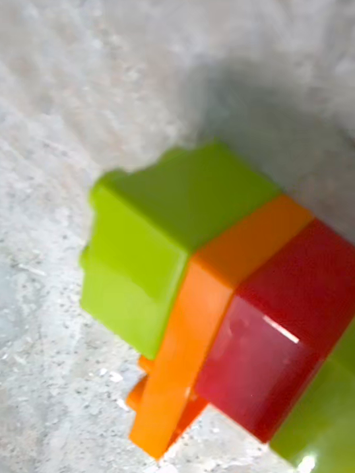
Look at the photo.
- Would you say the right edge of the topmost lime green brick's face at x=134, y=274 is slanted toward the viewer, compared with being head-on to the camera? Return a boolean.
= true
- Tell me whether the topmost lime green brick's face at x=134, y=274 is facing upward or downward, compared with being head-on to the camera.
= downward
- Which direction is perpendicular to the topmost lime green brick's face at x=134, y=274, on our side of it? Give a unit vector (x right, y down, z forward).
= x=-0.69, y=0.34, z=-0.64
